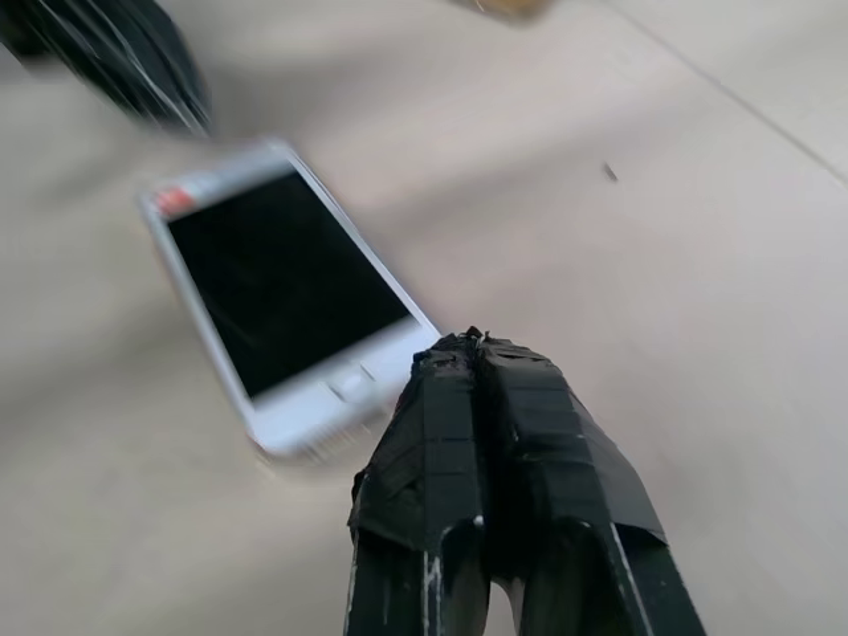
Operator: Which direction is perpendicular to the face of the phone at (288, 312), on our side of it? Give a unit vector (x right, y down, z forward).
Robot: [0.01, -0.53, -0.85]
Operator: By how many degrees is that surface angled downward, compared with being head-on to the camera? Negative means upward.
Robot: -34
